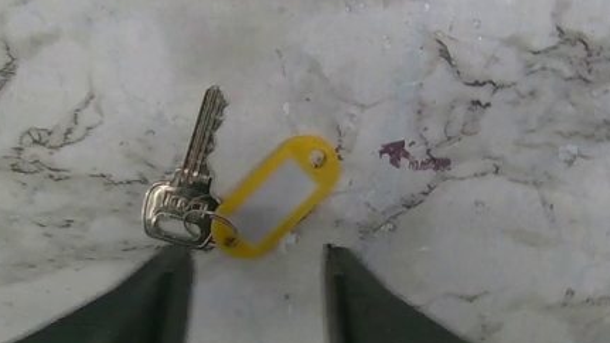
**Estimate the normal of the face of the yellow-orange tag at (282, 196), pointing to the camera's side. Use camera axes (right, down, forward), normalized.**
x=0.14, y=0.29, z=-0.95

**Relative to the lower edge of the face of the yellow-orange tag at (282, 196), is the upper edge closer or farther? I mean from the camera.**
closer

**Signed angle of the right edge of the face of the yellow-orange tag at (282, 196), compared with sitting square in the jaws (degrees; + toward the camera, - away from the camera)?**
-6

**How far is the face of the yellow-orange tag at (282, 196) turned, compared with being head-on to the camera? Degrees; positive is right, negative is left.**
6

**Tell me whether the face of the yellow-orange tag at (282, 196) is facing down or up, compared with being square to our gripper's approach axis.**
up

